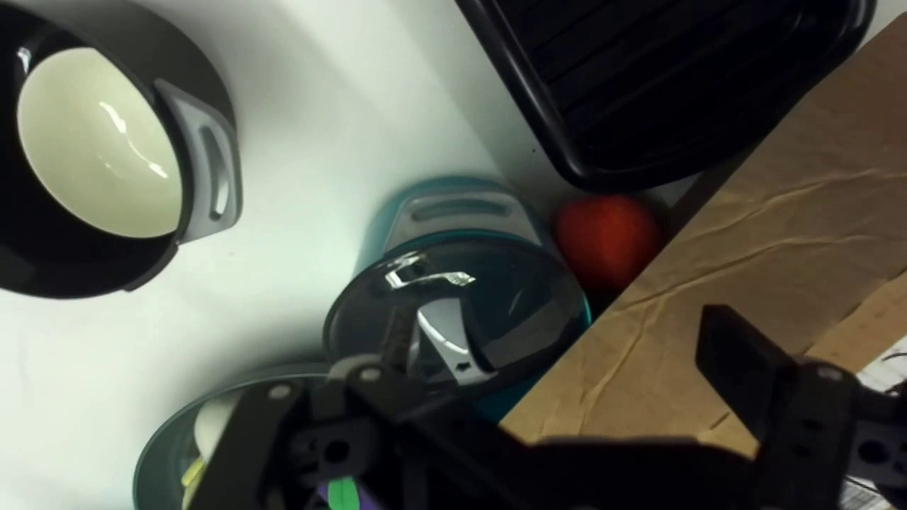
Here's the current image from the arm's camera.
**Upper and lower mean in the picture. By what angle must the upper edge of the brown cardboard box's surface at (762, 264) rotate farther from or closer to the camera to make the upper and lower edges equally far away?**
0°.

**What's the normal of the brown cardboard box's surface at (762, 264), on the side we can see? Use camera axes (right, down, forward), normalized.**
[-0.57, -0.01, -0.82]

